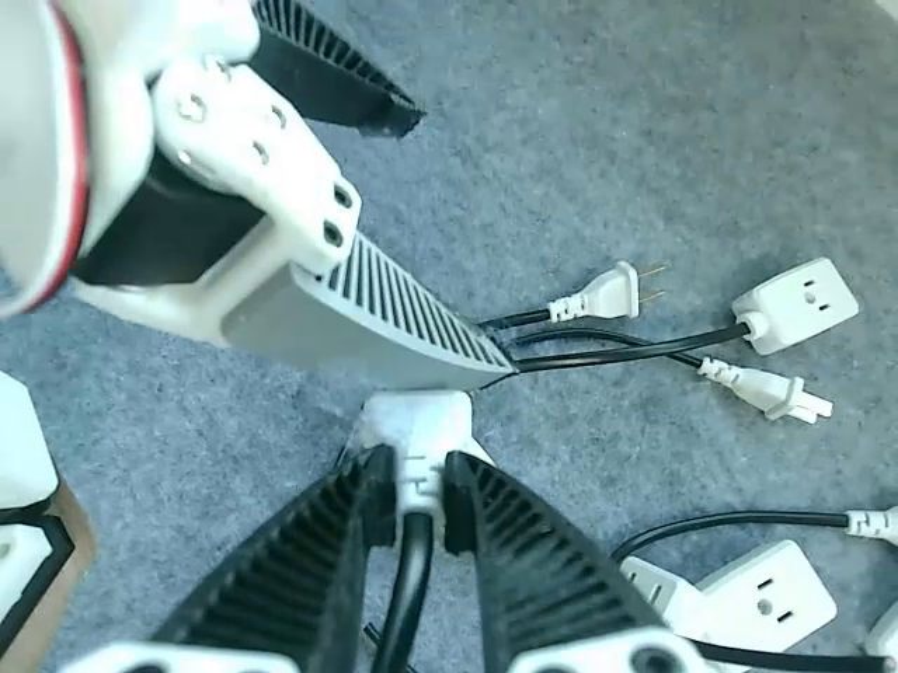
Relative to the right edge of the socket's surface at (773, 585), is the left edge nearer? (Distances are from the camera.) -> yes
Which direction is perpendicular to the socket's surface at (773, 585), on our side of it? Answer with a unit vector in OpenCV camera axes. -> (0.08, -0.38, -0.92)
